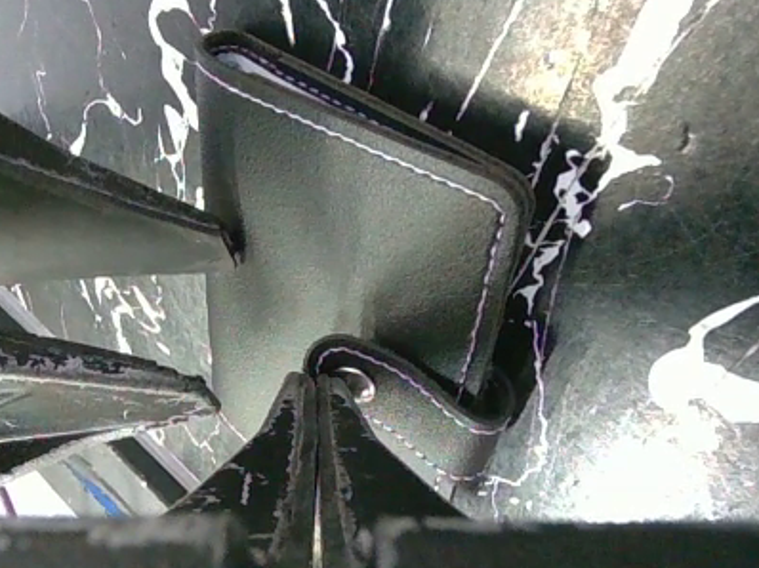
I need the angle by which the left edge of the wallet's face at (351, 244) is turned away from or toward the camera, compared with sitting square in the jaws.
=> away from the camera by 42°
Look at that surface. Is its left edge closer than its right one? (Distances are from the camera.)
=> no
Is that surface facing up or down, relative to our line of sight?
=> down
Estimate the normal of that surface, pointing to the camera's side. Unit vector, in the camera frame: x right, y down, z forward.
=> x=-0.62, y=0.44, z=-0.65
